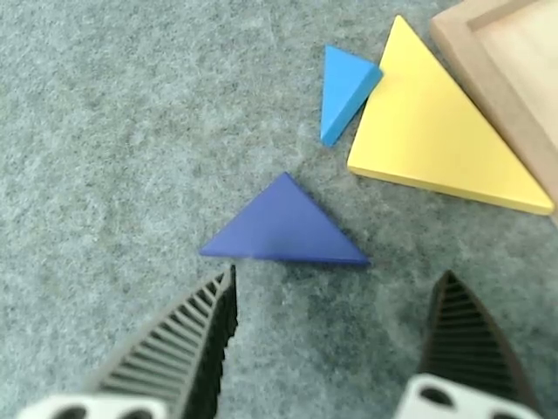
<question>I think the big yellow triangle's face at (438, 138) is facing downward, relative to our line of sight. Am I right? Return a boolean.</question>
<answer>false</answer>
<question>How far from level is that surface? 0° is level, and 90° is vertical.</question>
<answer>2 degrees</answer>
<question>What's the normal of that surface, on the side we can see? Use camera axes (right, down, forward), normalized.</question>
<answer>[-0.29, -0.25, -0.92]</answer>
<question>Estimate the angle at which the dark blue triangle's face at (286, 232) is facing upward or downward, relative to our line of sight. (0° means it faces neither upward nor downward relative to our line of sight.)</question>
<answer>10 degrees upward</answer>
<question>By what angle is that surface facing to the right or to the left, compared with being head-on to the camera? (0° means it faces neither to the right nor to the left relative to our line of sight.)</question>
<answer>17 degrees to the left</answer>
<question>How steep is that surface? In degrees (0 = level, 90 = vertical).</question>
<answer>3 degrees</answer>
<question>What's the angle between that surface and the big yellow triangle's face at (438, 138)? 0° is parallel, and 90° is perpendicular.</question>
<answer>2 degrees</answer>
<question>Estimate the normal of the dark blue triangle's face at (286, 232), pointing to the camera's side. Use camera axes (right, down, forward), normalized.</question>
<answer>[-0.31, -0.23, -0.92]</answer>
